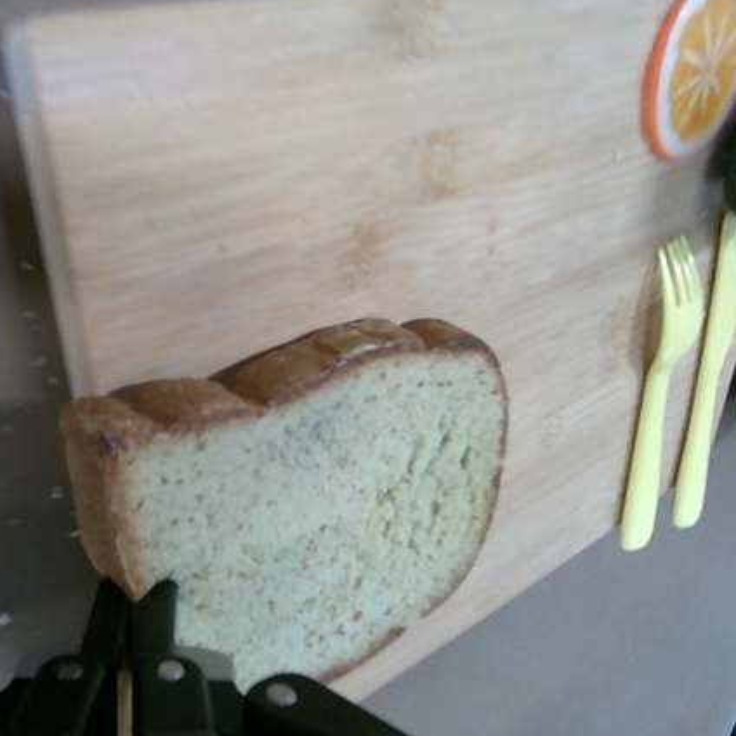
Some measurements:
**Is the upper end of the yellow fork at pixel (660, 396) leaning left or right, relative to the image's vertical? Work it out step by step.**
Ends: upper (694, 237); lower (627, 549)
Result: Right.

